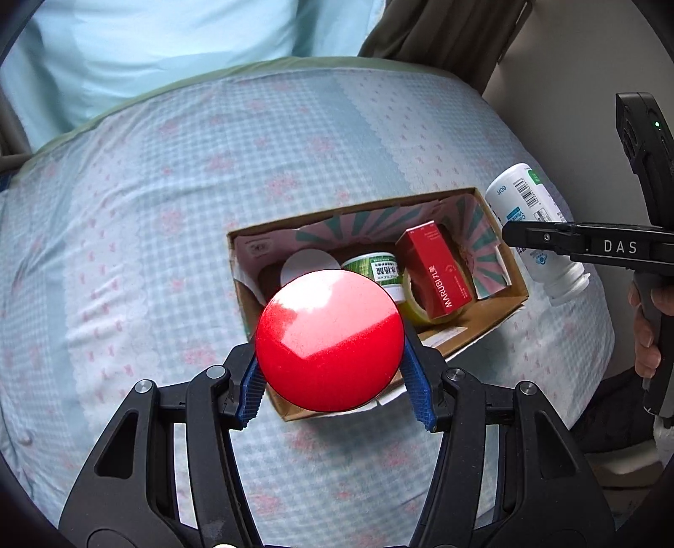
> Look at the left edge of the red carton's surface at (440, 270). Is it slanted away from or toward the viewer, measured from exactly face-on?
Toward
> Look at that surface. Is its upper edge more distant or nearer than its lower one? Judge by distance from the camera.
More distant
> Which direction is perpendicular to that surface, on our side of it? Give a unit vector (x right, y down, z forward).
[0.10, -0.29, -0.95]
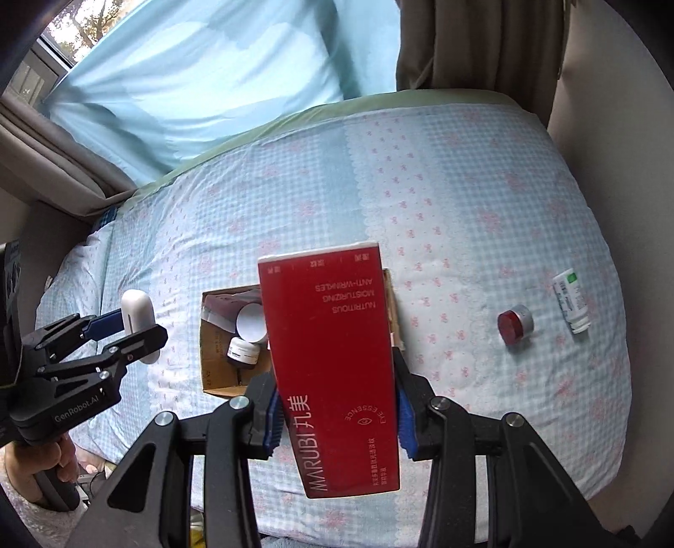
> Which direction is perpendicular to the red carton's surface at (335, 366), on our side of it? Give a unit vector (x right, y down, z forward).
[-0.05, -0.04, -1.00]
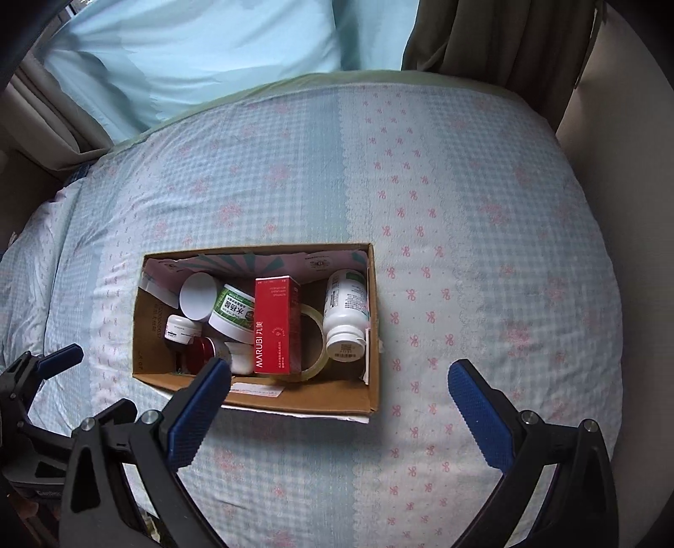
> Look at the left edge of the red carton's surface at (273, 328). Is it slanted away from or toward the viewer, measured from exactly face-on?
Away
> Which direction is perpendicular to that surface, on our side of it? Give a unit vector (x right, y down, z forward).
[-0.16, -0.29, -0.94]
